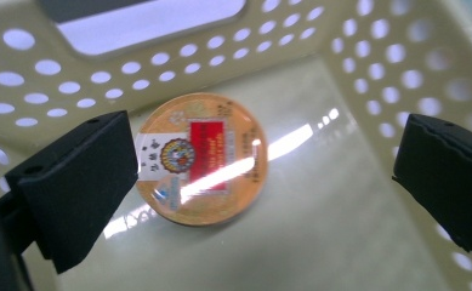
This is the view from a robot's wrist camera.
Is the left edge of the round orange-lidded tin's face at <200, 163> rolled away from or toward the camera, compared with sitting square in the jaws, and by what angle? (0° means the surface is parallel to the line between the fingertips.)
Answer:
4 degrees toward
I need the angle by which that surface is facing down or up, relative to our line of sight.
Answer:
12 degrees up
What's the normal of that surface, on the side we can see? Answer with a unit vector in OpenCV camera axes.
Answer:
[0.02, -0.27, -0.96]
